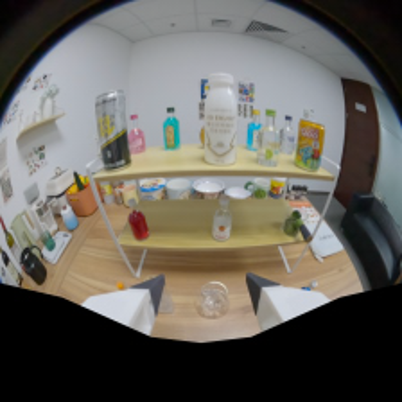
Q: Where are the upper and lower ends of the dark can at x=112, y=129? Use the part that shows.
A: x=109, y=92 and x=118, y=167
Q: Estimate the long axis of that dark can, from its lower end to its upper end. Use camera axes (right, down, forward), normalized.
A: x=-0.03, y=-0.85, z=-0.52
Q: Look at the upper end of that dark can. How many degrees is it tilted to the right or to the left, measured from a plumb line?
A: 0°.
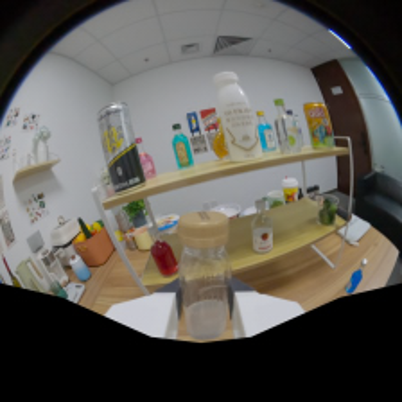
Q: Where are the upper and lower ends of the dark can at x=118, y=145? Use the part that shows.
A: x=111, y=103 and x=130, y=187
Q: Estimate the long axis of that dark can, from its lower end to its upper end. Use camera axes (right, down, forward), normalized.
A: x=-0.23, y=-0.93, z=-0.30
